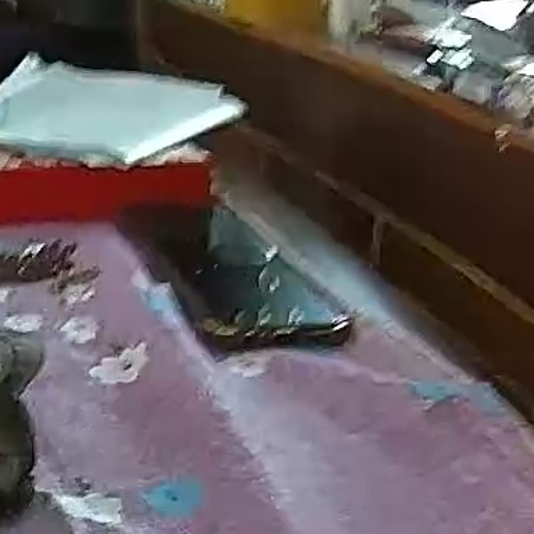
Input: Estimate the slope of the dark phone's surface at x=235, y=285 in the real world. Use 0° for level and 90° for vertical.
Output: 1°
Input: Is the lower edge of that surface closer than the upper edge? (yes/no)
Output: yes
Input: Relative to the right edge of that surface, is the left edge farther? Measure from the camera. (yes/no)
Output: no
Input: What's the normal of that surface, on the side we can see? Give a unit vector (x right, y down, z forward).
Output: (0.12, -0.91, -0.40)
